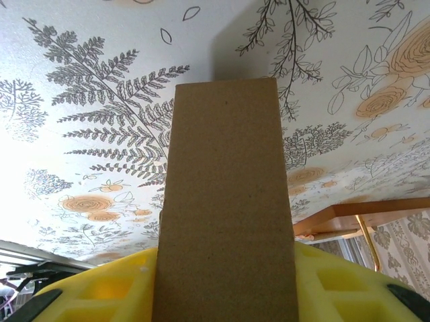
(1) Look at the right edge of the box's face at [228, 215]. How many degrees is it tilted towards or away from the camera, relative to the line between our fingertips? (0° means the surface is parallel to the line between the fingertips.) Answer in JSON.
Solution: {"direction": "towards", "degrees": 3}
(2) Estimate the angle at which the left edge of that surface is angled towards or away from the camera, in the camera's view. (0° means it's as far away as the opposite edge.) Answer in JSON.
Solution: {"direction": "away", "degrees": 2}
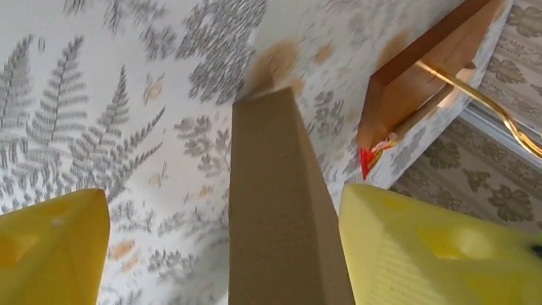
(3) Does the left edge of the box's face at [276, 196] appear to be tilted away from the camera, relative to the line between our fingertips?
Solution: yep
